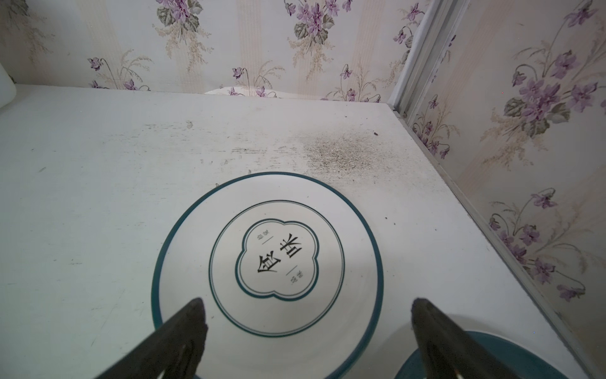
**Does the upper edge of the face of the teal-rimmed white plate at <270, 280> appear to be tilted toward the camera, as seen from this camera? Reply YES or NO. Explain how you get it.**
Normal (right, down, forward): (0.09, -0.68, -0.73)
Result: NO

